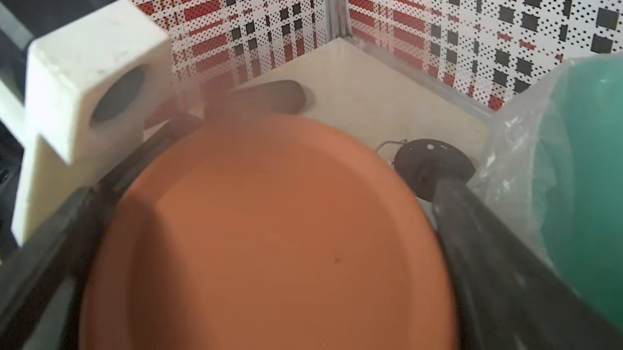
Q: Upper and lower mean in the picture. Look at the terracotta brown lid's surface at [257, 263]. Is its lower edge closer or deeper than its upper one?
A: Closer.
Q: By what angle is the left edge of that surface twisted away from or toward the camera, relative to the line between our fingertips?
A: 2° toward the camera.
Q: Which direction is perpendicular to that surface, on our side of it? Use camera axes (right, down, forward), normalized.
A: [0.12, -0.47, -0.87]
